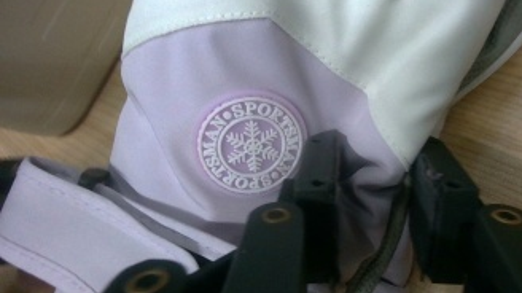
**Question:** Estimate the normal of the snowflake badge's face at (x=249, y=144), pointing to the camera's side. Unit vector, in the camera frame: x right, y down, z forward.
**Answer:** (-0.13, 0.24, -0.96)

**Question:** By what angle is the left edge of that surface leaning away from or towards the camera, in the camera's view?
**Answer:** 10 degrees away from the camera.

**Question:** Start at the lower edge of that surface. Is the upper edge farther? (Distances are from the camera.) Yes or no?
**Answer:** No.

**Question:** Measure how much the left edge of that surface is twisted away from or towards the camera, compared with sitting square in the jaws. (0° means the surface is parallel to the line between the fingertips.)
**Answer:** 4 degrees towards the camera.

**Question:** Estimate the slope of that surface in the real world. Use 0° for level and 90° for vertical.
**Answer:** 41 degrees.

